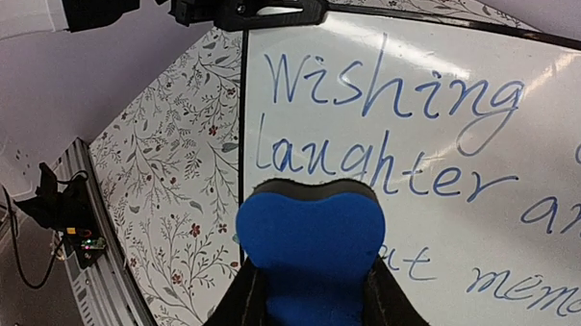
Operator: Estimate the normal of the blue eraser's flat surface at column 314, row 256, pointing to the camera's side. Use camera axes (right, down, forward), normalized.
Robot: (-0.11, 0.21, -0.97)
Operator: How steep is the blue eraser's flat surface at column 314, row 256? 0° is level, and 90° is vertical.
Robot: 39°.
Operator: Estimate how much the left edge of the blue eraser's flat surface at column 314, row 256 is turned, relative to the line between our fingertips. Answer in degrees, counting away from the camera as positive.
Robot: 3
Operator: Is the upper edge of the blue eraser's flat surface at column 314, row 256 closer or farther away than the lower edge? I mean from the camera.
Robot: Closer.
